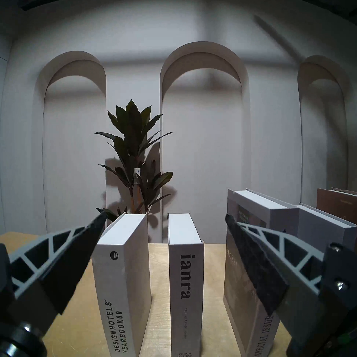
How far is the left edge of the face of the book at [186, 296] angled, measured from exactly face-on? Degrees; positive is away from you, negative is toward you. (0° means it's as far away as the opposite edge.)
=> -8
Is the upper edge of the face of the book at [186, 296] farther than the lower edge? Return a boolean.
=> false
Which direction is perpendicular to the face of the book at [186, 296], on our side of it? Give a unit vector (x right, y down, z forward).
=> x=0.08, y=0.07, z=-0.99
